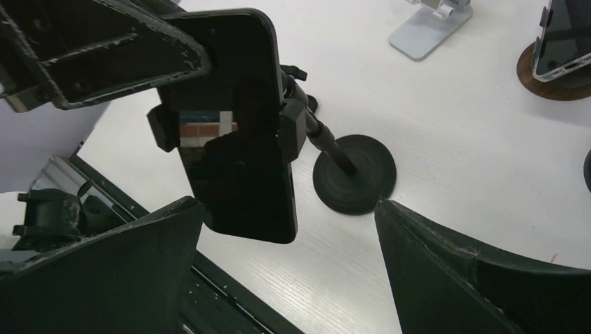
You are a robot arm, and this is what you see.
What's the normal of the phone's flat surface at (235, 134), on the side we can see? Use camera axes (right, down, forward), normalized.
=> x=-0.26, y=0.53, z=-0.81
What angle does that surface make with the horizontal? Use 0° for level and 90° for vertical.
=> 51 degrees
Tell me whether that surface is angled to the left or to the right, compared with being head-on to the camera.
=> To the left
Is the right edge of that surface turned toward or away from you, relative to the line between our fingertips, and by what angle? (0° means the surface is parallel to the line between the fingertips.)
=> 15 degrees toward me
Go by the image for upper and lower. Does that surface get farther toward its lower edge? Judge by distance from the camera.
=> Yes
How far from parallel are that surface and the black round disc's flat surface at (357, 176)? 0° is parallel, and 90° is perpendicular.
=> 50 degrees
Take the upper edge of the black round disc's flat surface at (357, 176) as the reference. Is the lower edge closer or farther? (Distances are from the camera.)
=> Closer
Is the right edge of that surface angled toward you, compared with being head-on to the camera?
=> Yes
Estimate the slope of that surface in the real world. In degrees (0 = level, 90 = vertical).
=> 1 degree
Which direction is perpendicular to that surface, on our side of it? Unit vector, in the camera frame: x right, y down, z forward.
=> x=-0.33, y=-0.31, z=-0.89
